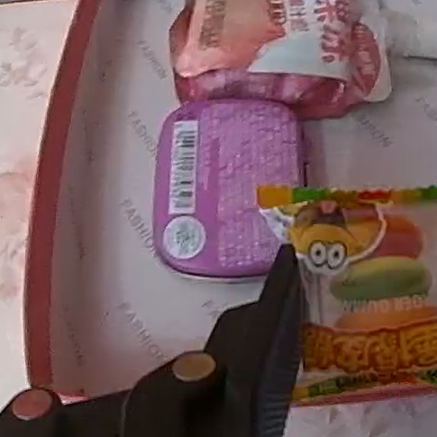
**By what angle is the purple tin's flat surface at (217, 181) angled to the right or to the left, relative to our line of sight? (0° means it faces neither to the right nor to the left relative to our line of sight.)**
left by 7 deg

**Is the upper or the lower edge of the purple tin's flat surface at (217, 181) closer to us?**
lower

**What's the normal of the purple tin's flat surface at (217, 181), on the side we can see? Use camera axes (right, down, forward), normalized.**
[-0.11, -0.36, -0.93]

